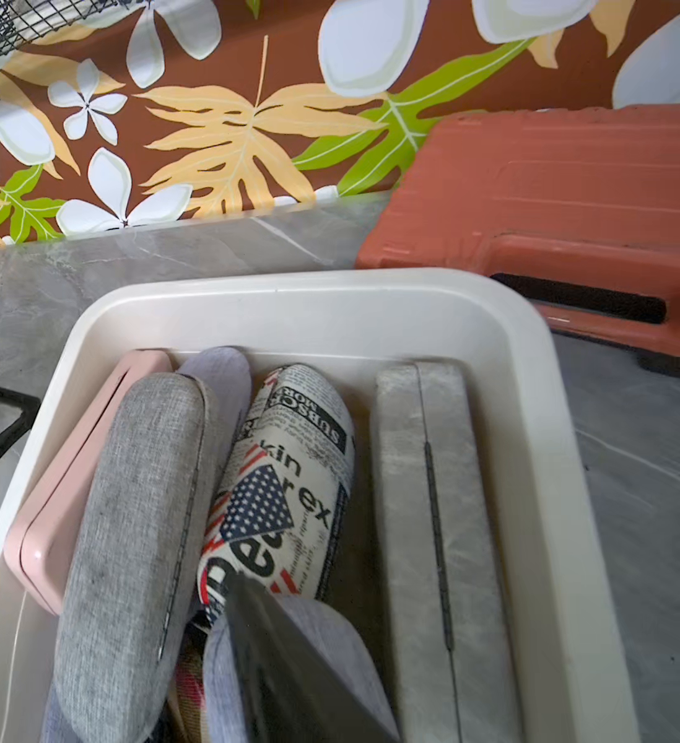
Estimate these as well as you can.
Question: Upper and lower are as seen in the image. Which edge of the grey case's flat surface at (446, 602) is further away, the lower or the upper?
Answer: The upper edge.

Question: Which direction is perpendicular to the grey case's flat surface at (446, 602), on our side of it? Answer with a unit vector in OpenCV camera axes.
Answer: (-0.03, -0.51, -0.86)

